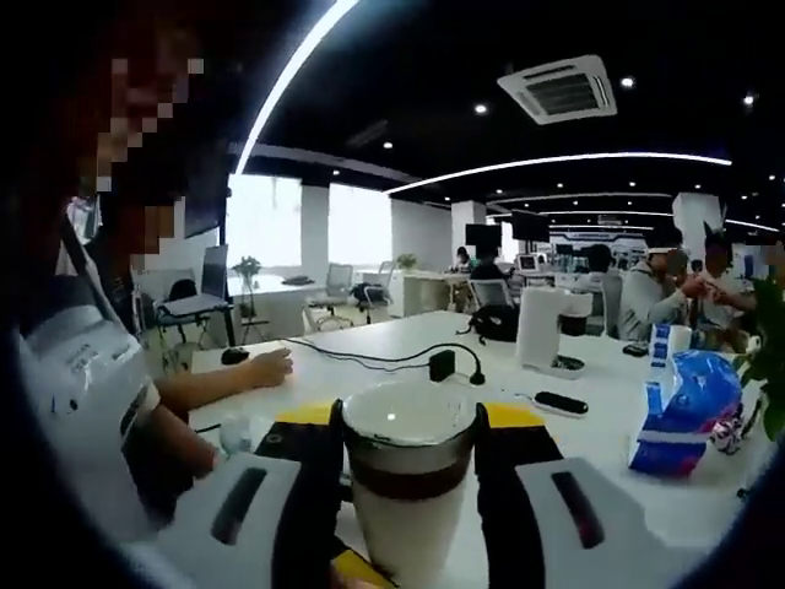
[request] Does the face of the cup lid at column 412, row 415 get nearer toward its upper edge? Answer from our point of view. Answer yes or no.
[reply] No.
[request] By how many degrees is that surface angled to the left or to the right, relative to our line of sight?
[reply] 0°.
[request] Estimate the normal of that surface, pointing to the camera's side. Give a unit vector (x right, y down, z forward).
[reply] (-0.01, -0.99, -0.17)
